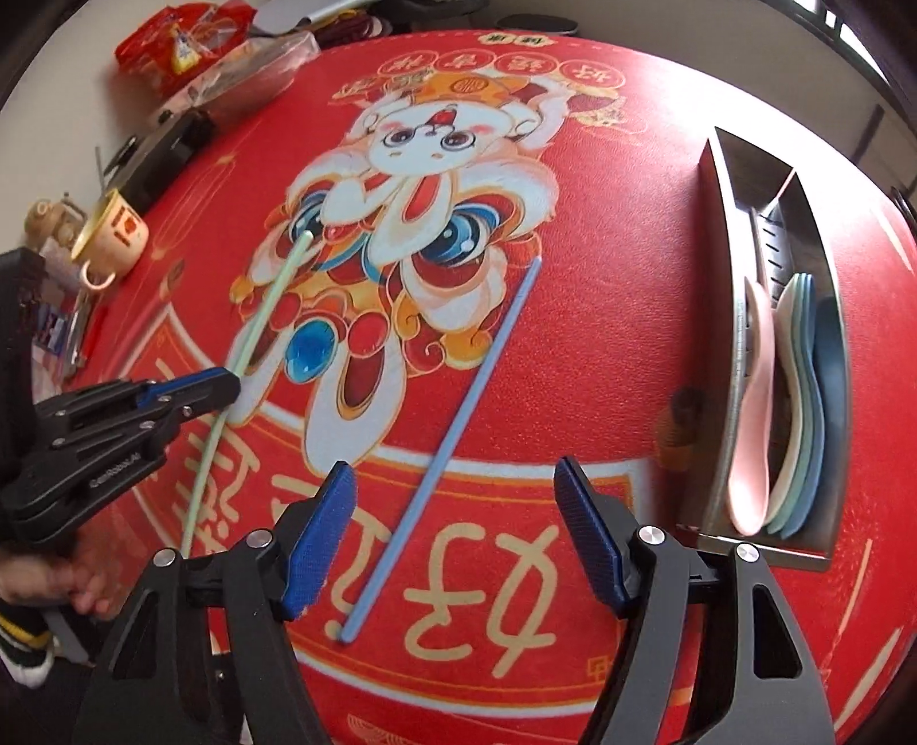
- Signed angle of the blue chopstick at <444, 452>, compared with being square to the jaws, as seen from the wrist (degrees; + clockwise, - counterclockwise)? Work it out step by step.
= Ends: upper <540, 256>; lower <343, 642>
Axis, lower to upper (right, down, forward): [0.45, -0.87, 0.23]
Fingers: [-0.02, -0.23, 0.97]
Result: 29
